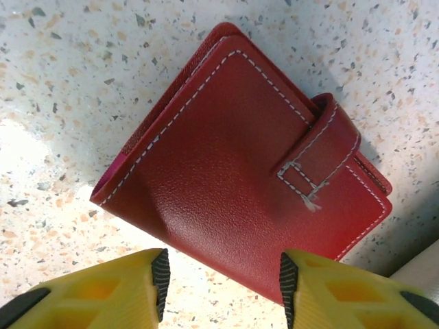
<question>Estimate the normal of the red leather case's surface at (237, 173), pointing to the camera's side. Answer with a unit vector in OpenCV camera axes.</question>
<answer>[0.19, 0.33, -0.92]</answer>
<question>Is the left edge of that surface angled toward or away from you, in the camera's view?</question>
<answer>toward</answer>
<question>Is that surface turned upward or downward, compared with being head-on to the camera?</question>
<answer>down</answer>
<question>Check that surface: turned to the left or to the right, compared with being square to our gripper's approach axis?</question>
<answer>right</answer>
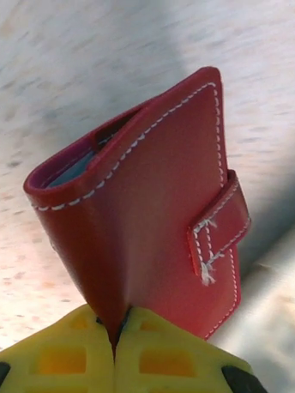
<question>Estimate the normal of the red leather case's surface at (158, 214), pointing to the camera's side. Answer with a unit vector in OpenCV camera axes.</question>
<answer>[0.80, 0.15, -0.58]</answer>
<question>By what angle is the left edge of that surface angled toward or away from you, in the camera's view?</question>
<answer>toward by 56°</answer>
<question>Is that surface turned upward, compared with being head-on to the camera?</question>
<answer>no</answer>
